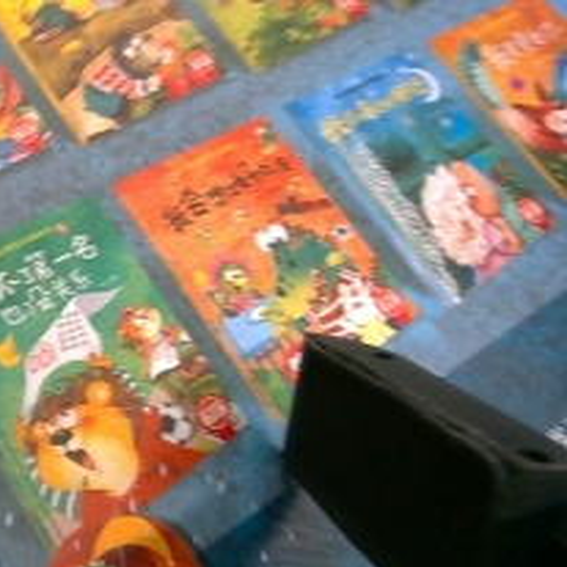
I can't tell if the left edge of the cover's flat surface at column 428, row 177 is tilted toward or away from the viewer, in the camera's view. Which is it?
Toward.
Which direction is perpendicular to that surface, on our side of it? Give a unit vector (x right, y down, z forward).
x=0.53, y=-0.39, z=-0.75
